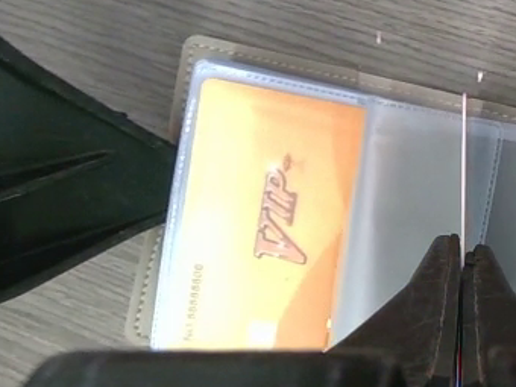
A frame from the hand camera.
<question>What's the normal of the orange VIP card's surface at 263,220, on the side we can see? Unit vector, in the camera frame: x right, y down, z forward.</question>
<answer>x=-0.42, y=0.14, z=-0.90</answer>
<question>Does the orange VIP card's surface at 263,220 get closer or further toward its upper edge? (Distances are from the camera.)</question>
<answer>Closer</answer>
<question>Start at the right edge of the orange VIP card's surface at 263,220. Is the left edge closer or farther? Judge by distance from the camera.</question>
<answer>Farther</answer>
